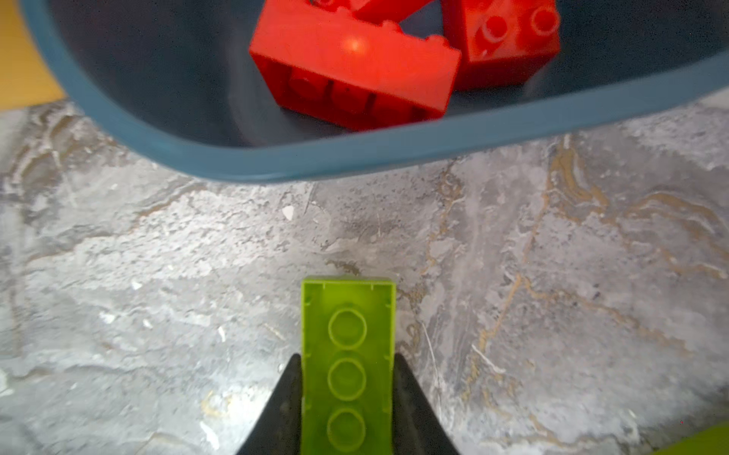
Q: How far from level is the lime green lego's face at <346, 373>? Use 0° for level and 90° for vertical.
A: 2°
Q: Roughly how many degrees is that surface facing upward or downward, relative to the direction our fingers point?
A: 29° up
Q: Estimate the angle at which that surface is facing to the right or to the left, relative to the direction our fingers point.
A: 2° left
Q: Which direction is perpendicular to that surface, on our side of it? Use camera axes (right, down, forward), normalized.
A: (0.05, -0.03, -1.00)
